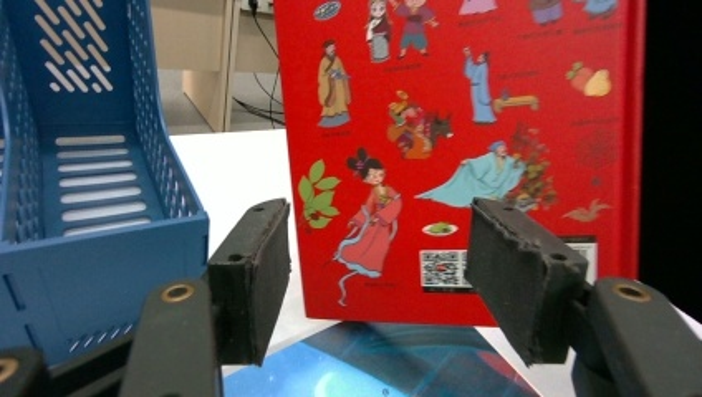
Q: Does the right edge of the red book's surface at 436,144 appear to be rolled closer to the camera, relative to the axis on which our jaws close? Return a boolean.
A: True
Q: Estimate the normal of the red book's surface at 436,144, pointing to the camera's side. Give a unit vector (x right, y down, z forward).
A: x=-0.25, y=0.18, z=-0.95
